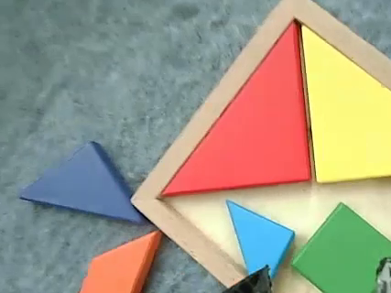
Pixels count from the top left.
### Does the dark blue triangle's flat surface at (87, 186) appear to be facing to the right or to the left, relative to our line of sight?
Left

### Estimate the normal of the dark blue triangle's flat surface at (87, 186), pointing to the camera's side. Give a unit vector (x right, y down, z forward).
x=-0.36, y=-0.16, z=-0.92

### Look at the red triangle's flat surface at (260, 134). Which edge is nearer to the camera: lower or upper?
Lower

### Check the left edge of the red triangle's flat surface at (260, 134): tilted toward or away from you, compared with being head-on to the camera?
Away

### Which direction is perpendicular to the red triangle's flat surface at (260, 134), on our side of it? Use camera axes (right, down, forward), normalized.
x=-0.39, y=-0.17, z=-0.90

